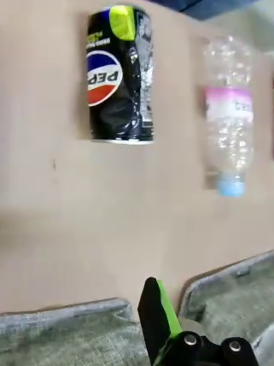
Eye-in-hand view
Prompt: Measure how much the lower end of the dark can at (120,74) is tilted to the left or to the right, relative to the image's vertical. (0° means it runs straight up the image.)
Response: 0°

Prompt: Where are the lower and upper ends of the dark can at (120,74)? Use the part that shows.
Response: (119,143) and (118,5)

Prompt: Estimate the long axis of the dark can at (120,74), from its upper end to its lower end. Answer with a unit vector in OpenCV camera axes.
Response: (-0.07, 0.99, 0.10)

